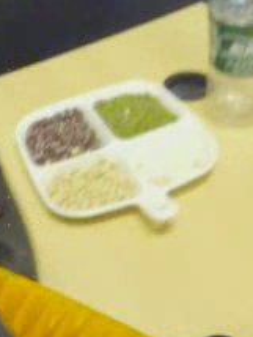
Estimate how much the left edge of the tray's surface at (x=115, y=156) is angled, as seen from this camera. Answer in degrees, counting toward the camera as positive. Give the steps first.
Normal (right, down, forward): x=0.04, y=-0.73, z=-0.68
Result: 2
